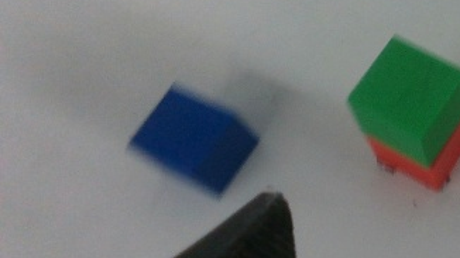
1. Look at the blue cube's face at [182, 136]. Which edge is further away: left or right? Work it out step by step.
Normal (right, down, forward): [-0.35, -0.37, -0.86]
Result: left
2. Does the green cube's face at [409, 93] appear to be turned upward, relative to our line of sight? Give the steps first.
Normal (right, down, forward): [-0.34, -0.36, -0.87]
Result: yes
